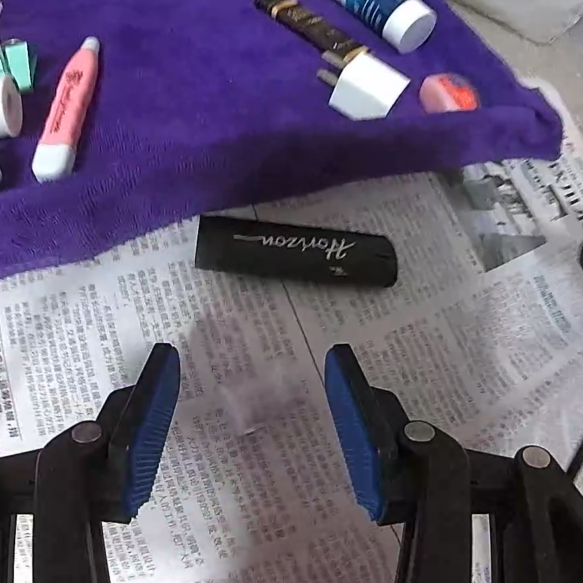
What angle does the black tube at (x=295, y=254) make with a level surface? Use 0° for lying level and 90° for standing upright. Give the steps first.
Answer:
Ends: right (x=399, y=267); left (x=190, y=240)
Axis, left to right (right, down, forward): x=0.98, y=0.12, z=0.18
Up: x=0.21, y=-0.35, z=-0.91
Result: 0 degrees
